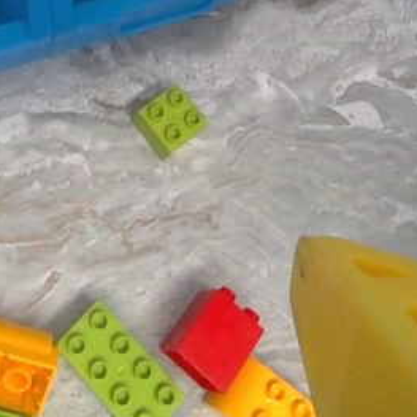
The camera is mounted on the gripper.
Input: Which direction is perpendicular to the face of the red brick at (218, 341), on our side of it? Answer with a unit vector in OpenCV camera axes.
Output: (0.34, -0.17, -0.93)
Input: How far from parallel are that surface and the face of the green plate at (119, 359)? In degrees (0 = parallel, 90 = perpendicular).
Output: 2 degrees
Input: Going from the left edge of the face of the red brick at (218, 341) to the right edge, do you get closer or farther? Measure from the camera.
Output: farther
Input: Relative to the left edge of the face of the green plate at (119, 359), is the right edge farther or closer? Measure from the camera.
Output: farther
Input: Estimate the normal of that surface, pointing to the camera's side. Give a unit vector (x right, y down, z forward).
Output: (0.30, -0.16, -0.94)
